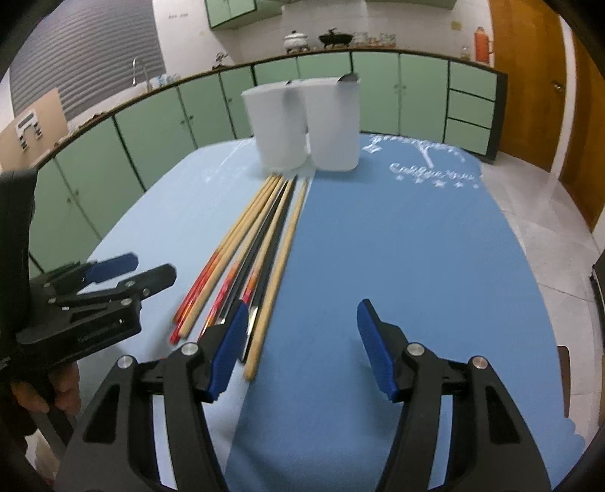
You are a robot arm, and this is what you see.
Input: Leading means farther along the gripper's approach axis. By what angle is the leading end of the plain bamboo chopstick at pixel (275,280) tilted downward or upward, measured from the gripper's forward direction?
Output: 31 degrees up
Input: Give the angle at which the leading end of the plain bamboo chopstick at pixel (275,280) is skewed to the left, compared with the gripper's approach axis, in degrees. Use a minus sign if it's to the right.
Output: -11
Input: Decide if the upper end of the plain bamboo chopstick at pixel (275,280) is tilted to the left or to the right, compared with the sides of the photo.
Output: right
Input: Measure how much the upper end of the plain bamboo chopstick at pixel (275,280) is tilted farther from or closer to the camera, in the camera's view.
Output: 42 degrees farther
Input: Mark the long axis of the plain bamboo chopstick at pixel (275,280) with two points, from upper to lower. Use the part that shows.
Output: (307,180) and (246,380)
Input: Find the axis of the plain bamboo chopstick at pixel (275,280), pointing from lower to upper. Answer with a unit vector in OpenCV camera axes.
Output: x=0.17, y=-0.71, z=0.69
